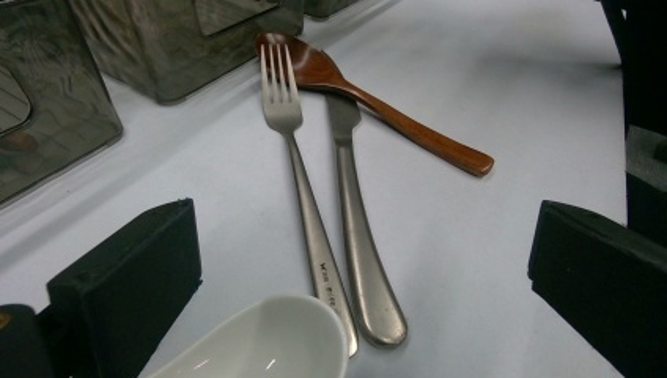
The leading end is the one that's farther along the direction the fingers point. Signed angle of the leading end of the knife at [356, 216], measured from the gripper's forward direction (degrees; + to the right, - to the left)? -7
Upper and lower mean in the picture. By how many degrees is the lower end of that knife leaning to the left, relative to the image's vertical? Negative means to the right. -10
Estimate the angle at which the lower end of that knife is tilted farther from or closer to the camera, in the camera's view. closer to the camera by 42°
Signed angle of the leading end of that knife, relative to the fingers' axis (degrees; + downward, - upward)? -31
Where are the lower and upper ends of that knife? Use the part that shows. [380, 348] and [334, 92]
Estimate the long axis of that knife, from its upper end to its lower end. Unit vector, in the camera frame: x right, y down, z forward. [0.10, 0.75, -0.66]
